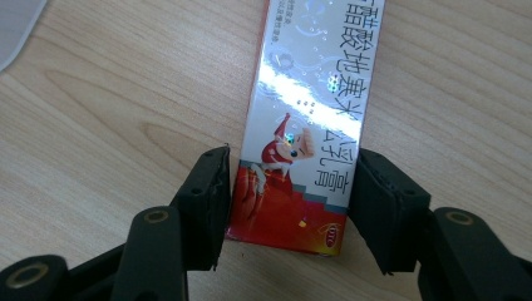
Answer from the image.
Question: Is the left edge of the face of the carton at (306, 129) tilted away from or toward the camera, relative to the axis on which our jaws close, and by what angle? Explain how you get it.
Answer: Normal (right, down, forward): [-0.05, 0.02, -1.00]
Line between the fingertips: [1.00, 0.01, 0.01]
Result: 3 degrees away from the camera

